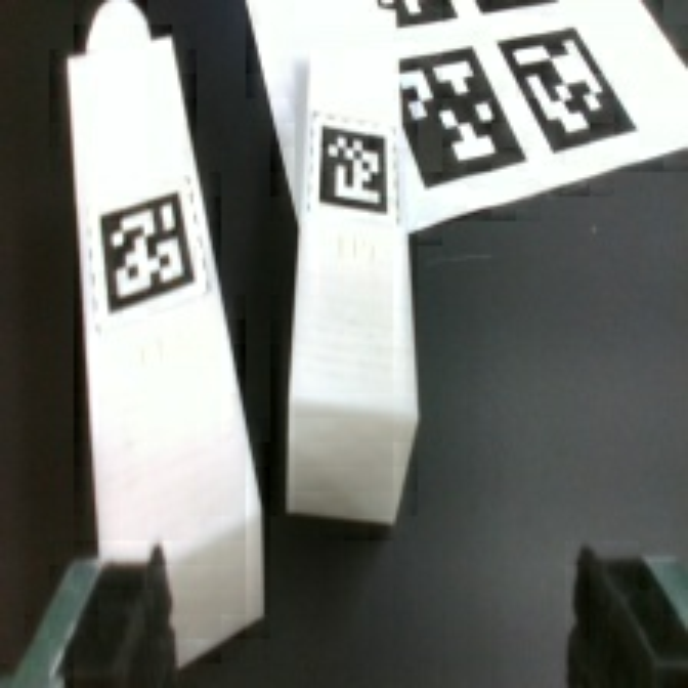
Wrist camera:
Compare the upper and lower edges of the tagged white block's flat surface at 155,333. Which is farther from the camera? upper
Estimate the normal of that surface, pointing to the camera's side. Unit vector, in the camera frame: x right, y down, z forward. x=0.09, y=-0.63, z=-0.77
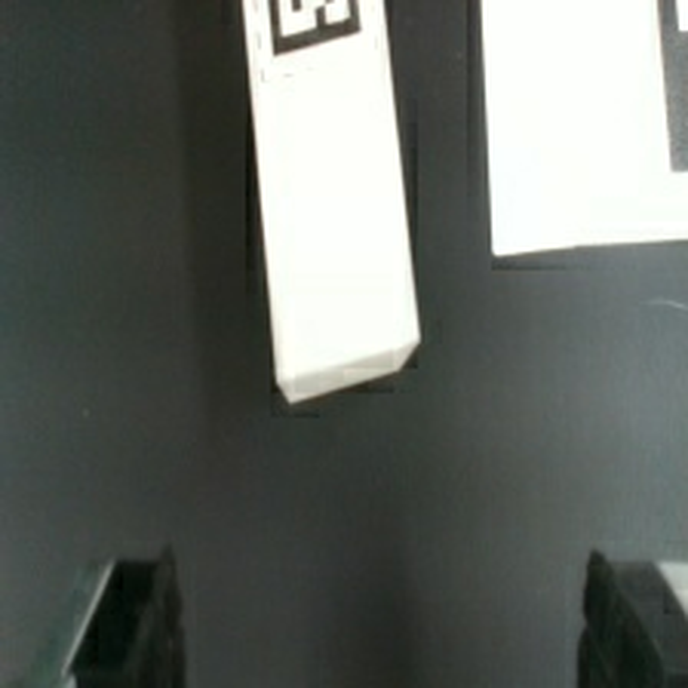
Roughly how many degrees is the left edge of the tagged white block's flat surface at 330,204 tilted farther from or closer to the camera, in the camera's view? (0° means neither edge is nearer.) 0 degrees
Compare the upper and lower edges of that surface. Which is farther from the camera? upper
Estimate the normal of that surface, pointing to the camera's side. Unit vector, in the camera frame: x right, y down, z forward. x=0.03, y=-0.16, z=-0.99
